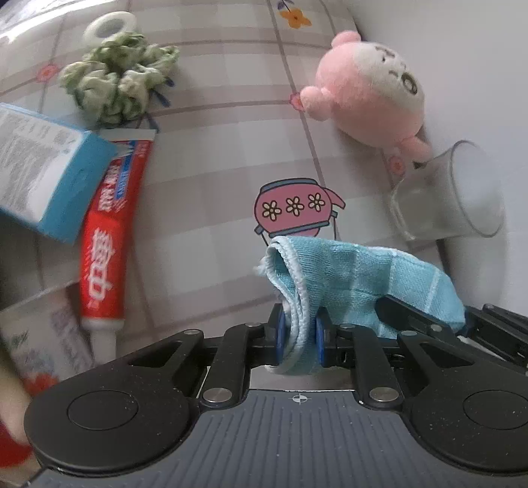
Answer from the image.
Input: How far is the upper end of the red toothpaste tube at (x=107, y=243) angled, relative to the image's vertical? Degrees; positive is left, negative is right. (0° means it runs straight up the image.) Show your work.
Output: Ends: upper (x=137, y=125); lower (x=100, y=364)
Result: -9
